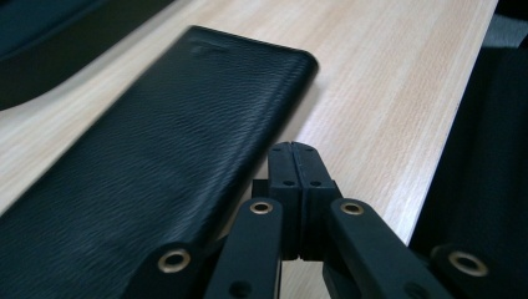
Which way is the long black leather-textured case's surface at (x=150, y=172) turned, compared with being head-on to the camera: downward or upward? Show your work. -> Normal (right, down, forward): x=-0.10, y=-0.51, z=-0.85
Result: Up
